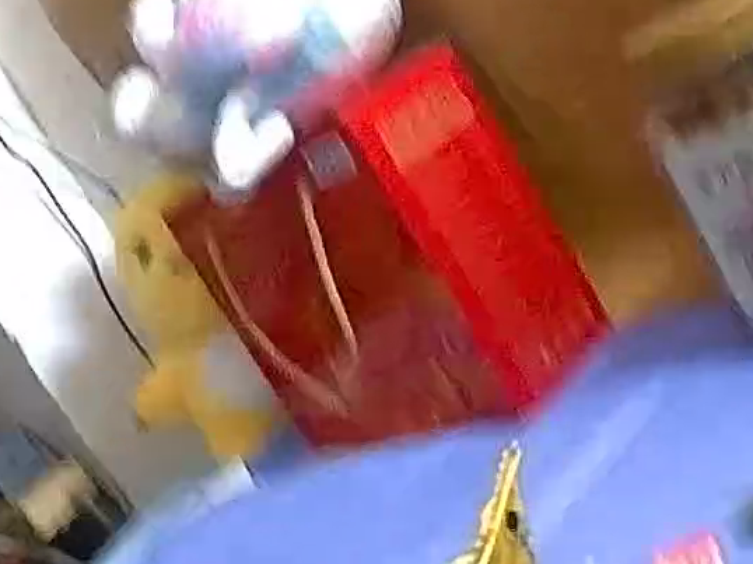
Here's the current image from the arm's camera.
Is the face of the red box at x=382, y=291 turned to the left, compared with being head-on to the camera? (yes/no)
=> Yes
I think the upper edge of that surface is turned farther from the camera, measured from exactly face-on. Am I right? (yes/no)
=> No
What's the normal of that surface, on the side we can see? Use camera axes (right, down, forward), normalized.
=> (-0.59, 0.50, -0.63)
